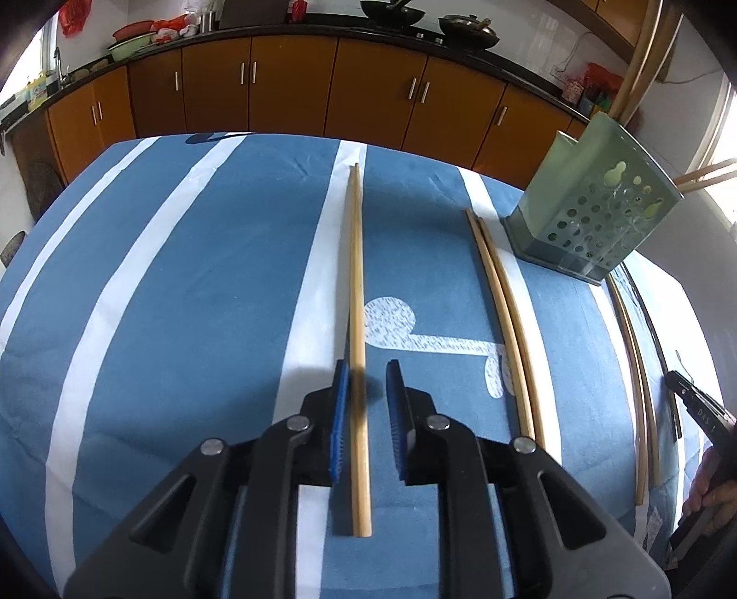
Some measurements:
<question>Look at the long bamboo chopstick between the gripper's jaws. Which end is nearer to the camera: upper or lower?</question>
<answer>lower</answer>
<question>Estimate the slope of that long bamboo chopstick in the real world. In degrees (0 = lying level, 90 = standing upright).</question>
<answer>1°</answer>
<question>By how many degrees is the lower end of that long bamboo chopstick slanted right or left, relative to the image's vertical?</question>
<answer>right by 1°</answer>
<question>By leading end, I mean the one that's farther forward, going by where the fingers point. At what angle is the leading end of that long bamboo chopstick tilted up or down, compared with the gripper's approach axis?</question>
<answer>up by 39°</answer>
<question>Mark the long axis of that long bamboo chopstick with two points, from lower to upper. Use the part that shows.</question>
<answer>(362, 537) and (356, 163)</answer>
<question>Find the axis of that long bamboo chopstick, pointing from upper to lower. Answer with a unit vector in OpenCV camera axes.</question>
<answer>[0.03, 0.81, -0.59]</answer>
